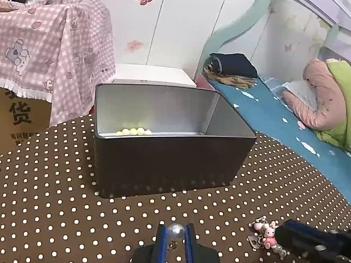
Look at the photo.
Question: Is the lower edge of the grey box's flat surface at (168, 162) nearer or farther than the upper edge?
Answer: farther

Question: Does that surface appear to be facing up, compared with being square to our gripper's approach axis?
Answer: no

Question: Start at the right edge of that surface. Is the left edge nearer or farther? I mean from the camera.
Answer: nearer

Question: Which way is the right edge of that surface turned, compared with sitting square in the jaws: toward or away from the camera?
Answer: away

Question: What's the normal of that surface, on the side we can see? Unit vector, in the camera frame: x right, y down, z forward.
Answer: x=0.28, y=0.60, z=-0.74

